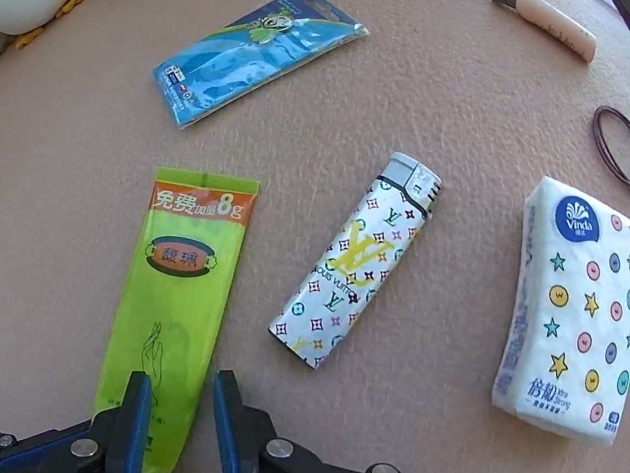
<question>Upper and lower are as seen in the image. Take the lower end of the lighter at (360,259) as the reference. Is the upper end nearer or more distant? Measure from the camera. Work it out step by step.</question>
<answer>Ends: upper (422,163); lower (289,350)
Axis, lower to upper (right, down, forward): (0.60, -0.78, 0.18)
Result: more distant</answer>
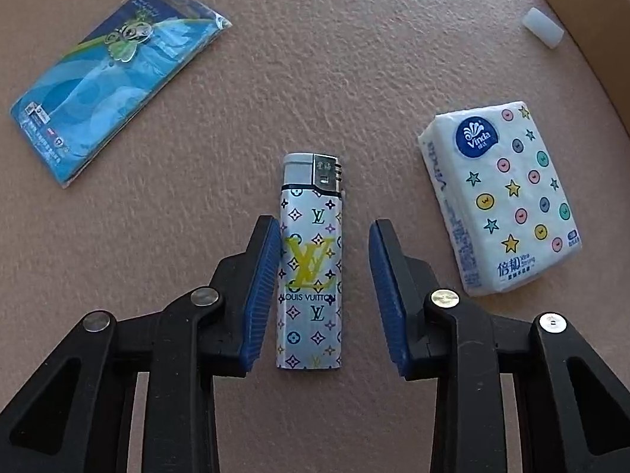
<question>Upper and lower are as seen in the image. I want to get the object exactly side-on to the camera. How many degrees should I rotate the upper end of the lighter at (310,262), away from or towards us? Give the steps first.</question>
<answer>Ends: upper (309,153); lower (311,369)
Axis, lower to upper (right, down, forward): (-0.01, -0.98, 0.18)
Result: turn it 7° towards us</answer>
